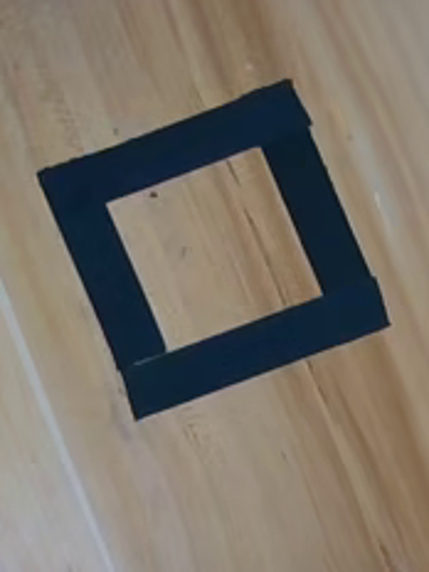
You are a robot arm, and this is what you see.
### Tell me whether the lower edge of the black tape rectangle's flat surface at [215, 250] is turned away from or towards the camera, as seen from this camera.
Towards

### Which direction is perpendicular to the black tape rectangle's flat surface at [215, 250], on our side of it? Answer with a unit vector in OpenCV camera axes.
x=0.08, y=-0.35, z=-0.93

